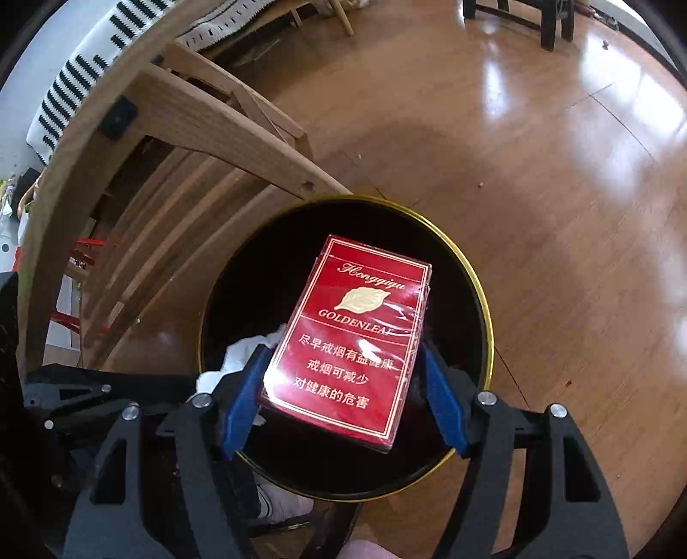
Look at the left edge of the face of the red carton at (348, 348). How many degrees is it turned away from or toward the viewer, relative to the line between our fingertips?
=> 0 degrees.
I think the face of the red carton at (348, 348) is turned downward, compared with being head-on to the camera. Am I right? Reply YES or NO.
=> NO
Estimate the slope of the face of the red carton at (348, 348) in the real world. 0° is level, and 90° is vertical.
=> 25 degrees.
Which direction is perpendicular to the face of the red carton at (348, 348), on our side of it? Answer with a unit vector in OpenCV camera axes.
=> (0.00, -0.55, -0.83)
